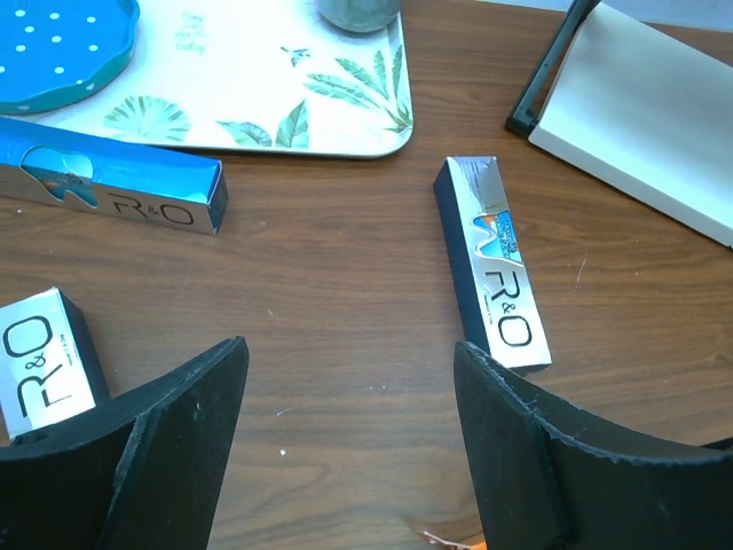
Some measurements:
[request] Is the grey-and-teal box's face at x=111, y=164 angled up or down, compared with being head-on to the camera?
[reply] Up.
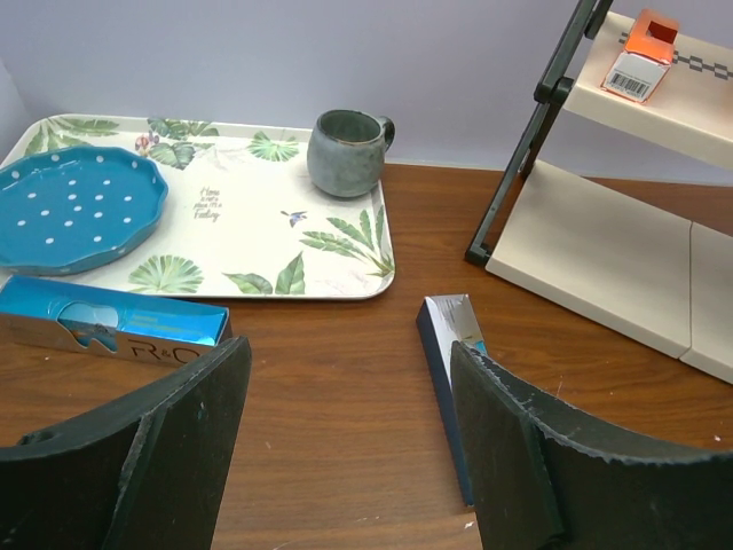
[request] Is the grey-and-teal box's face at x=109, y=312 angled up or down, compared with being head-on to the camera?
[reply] Up.
